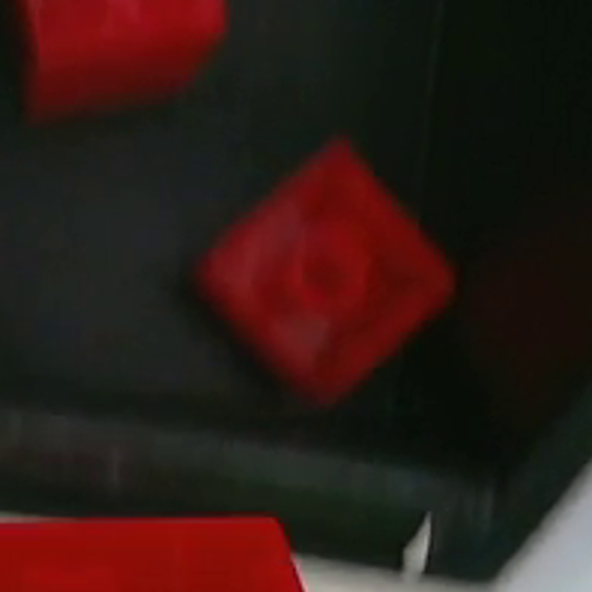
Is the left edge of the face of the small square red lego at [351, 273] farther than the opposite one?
No
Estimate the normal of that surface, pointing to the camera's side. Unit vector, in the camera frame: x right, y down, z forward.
x=0.16, y=0.08, z=-0.98
